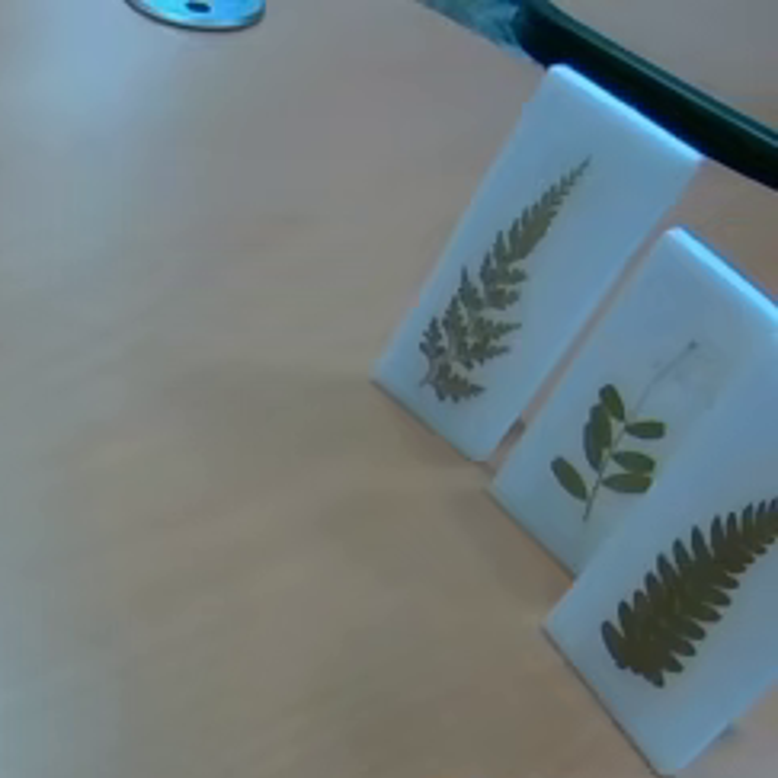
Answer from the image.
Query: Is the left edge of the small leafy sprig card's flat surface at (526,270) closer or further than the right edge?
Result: further
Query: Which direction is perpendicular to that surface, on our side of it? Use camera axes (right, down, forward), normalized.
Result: x=-0.54, y=0.16, z=-0.83
